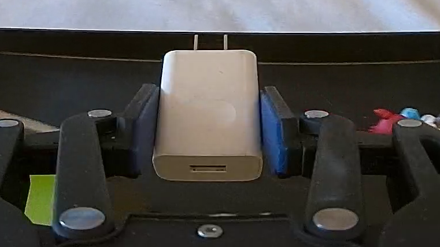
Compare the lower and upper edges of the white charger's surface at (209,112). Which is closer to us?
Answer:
The lower edge.
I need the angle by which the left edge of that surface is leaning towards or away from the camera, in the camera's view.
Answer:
4 degrees away from the camera.
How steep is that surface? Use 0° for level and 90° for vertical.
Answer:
11 degrees.
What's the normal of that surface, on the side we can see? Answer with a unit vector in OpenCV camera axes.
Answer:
x=-0.05, y=-0.37, z=-0.93
